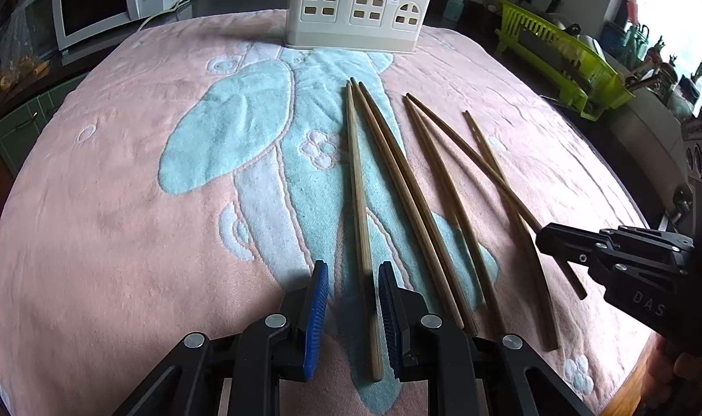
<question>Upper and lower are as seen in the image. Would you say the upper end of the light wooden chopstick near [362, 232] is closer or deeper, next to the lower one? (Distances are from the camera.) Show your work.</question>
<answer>Ends: upper [346, 82]; lower [377, 381]
Axis, lower to upper (right, down, forward): (-0.06, -0.81, 0.58)
Result: Deeper.</answer>
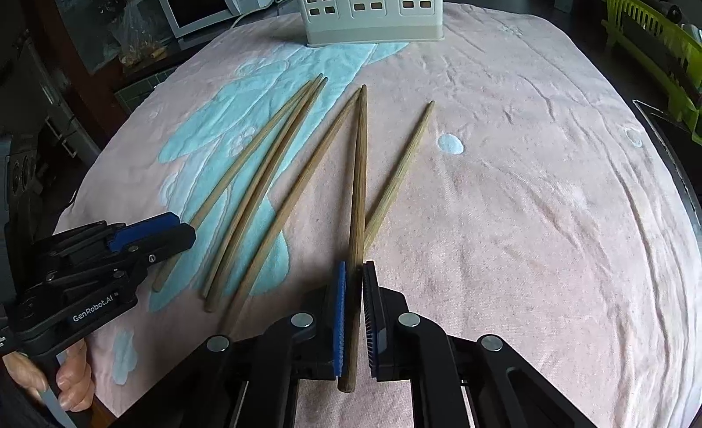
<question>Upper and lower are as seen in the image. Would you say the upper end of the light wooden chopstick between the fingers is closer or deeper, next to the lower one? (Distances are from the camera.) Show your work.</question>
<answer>Ends: upper [363, 84]; lower [347, 392]
Axis, lower to upper (right, down, forward): (0.06, -0.81, 0.59)
Result: Deeper.</answer>
